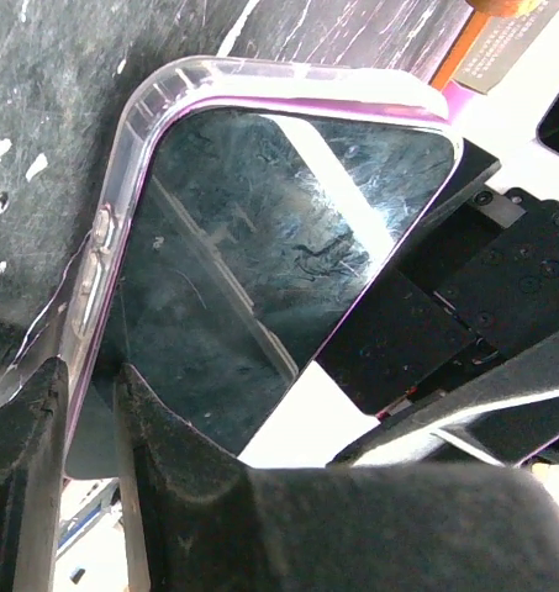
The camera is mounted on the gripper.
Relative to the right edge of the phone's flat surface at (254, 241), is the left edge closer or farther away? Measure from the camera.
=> closer
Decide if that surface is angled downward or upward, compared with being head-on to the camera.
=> down
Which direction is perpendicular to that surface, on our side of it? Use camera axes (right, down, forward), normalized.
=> (0.45, 0.69, -0.57)
